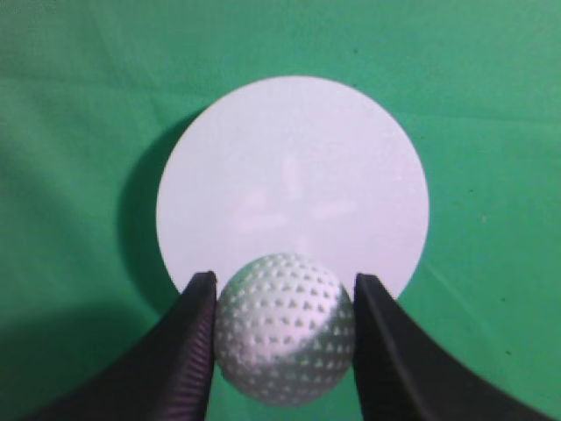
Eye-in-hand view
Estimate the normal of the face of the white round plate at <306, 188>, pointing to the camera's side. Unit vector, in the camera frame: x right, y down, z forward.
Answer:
(0.09, 0.10, -0.99)
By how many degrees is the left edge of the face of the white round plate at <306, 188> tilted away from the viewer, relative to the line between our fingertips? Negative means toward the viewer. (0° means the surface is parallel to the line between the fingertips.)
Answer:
-6
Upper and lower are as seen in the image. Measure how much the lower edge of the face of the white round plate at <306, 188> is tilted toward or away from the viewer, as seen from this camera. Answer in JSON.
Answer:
{"direction": "away", "degrees": 3}
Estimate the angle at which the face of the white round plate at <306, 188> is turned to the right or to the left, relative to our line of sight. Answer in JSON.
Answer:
{"direction": "right", "degrees": 9}
